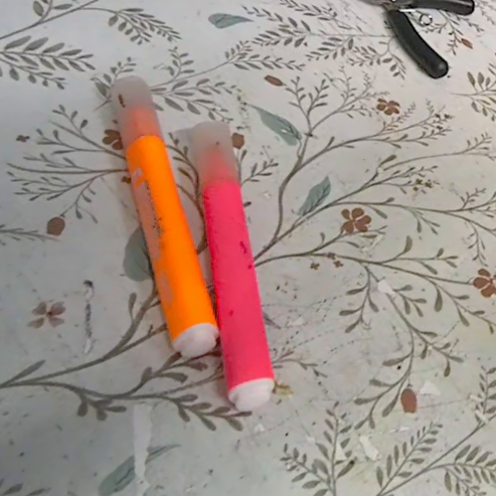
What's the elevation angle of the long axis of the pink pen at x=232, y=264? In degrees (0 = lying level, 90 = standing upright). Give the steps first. Ends: lower x=254, y=410; upper x=211, y=121
Axis, upper to lower (right, down, forward): (0.15, 0.80, -0.59)
Up: (0.19, -0.59, -0.78)
Result: 1°.
